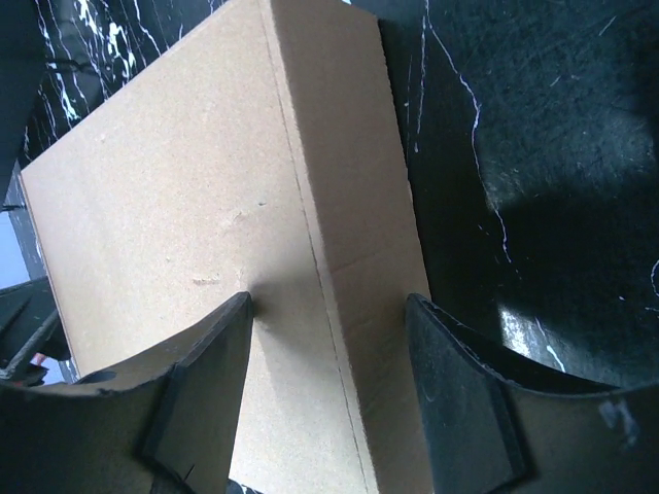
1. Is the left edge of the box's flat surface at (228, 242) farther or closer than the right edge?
farther
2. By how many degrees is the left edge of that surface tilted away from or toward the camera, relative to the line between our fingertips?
away by 37 deg
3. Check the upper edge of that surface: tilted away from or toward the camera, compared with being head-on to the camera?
toward
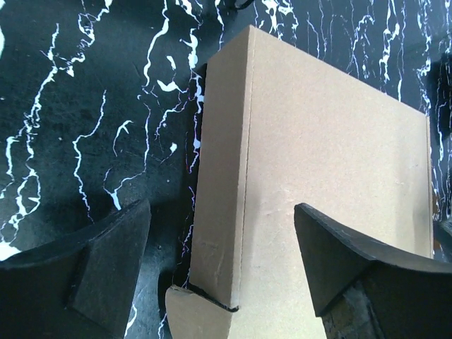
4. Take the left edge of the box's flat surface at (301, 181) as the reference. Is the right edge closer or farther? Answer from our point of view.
farther
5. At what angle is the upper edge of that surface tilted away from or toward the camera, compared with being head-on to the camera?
away by 3 deg
